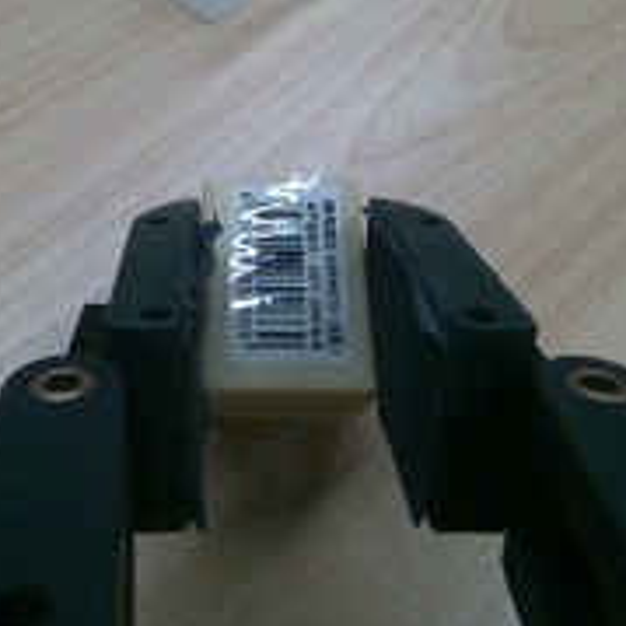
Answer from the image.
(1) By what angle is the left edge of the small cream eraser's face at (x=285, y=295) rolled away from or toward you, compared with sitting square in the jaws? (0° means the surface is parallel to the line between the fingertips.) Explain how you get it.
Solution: Normal (right, down, forward): (0.14, -0.45, -0.88)
Line between the fingertips: (0.99, -0.01, 0.13)
Result: toward me by 1 degree
